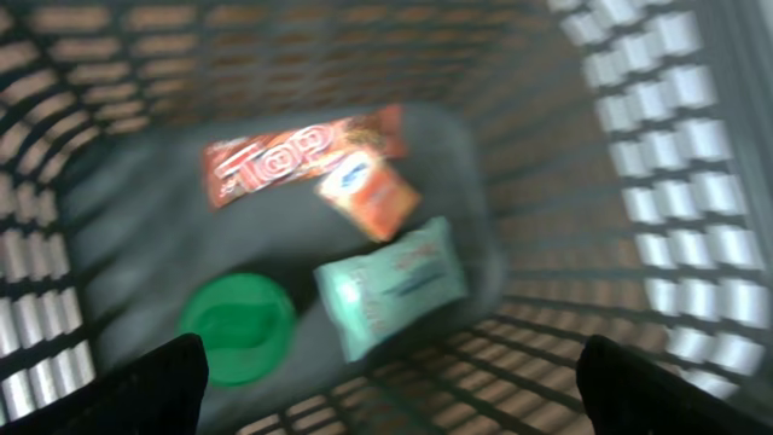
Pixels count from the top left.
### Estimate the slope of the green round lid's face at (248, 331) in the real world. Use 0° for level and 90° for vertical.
14°

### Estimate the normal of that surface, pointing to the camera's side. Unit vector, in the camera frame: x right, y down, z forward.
x=0.30, y=-0.38, z=-0.88

